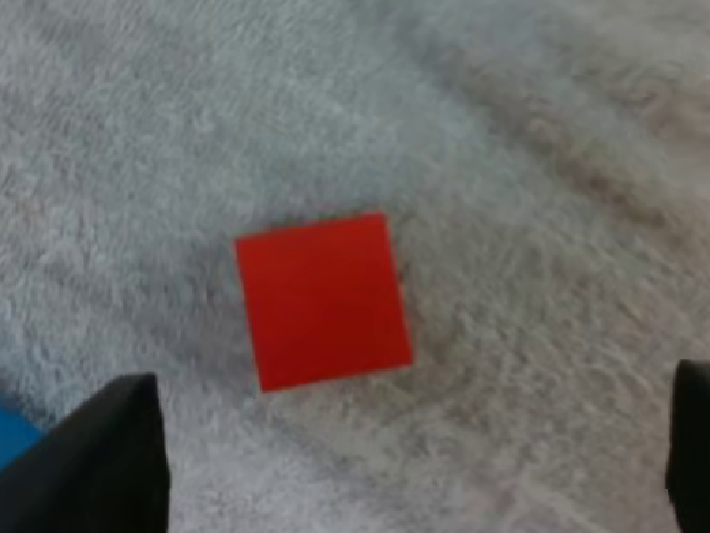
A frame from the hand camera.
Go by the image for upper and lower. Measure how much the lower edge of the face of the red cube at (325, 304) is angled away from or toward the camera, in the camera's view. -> 3° away
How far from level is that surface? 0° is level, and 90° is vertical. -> 0°
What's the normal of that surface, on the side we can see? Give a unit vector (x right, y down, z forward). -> [0.03, 0.01, -1.00]
